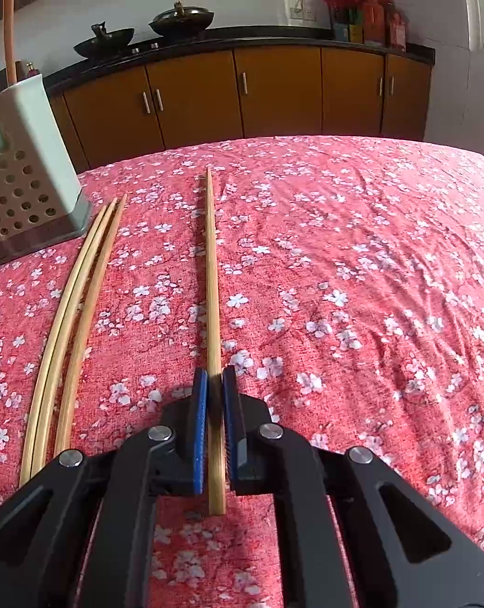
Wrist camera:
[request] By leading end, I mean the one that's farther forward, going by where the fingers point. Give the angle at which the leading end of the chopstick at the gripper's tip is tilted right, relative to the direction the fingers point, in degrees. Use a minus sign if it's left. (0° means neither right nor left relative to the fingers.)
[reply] -2
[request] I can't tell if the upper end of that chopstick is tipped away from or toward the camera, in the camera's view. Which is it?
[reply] Away from the camera.
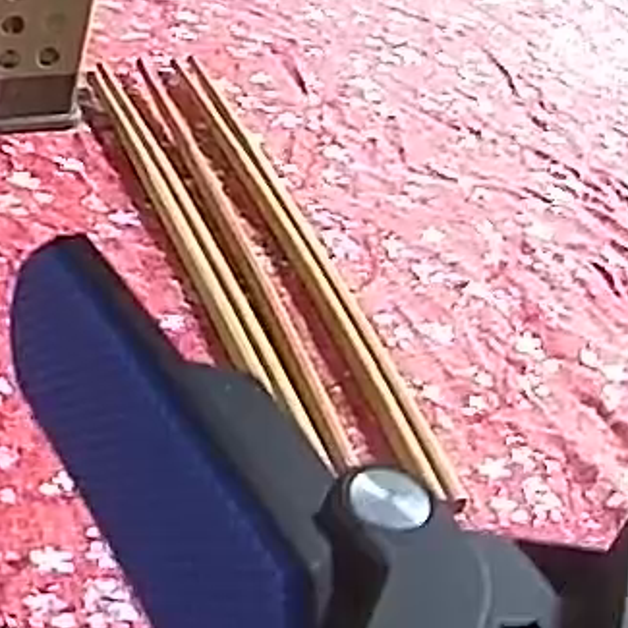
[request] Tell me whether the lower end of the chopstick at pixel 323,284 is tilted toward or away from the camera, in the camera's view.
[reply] Toward the camera.
